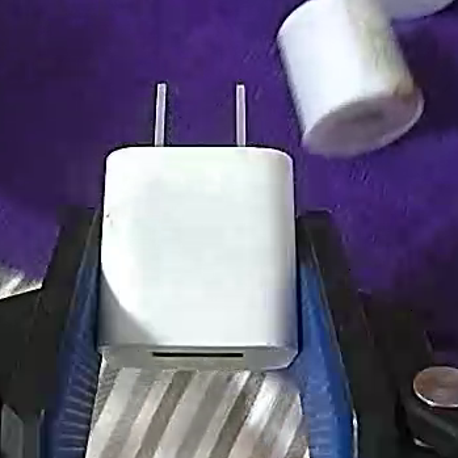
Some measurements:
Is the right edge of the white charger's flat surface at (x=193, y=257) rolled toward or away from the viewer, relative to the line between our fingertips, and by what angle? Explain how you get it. Normal (right, down, forward): (0.01, -0.26, -0.97)
Line between the fingertips: (1.00, 0.00, 0.04)
Result: 1° toward the viewer
